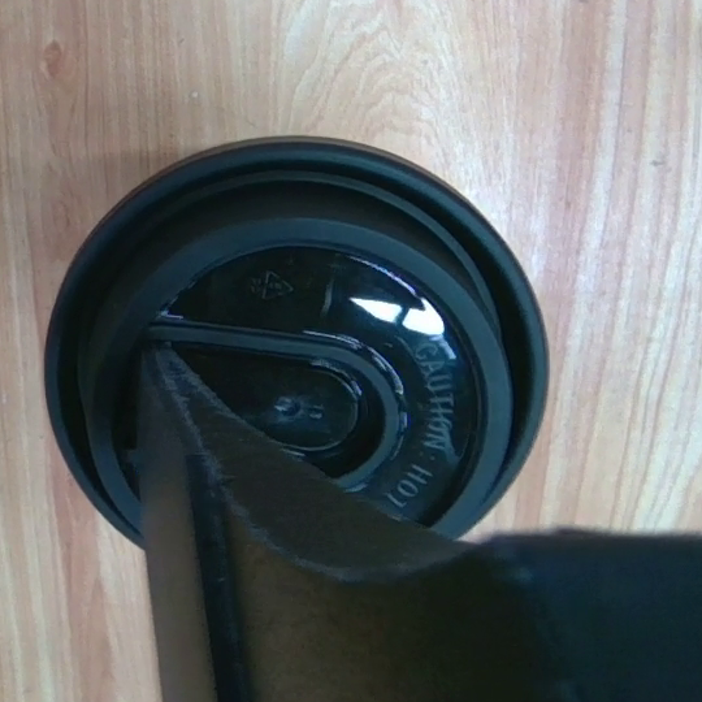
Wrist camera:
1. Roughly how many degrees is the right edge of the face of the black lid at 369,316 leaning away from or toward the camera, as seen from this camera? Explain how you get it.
Normal (right, down, forward): [0.11, 0.35, -0.93]
Result: away by 8°
